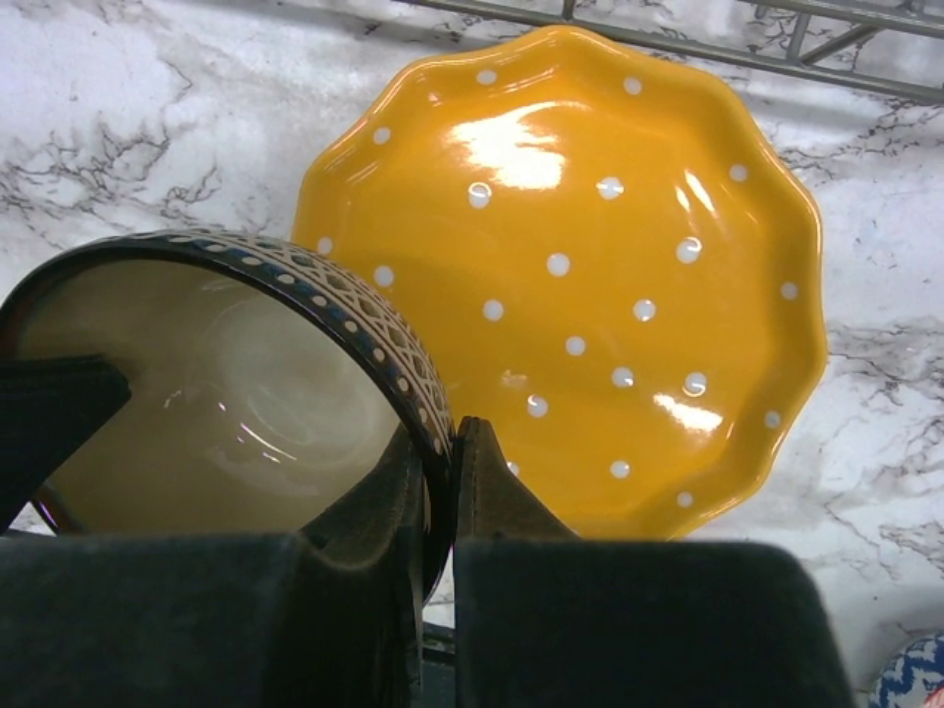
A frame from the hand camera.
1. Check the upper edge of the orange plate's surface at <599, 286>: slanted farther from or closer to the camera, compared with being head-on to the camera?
closer
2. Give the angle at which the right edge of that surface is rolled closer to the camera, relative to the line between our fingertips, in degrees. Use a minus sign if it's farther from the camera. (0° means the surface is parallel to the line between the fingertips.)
8
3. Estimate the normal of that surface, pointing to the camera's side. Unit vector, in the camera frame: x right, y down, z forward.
(-0.16, 0.26, -0.95)
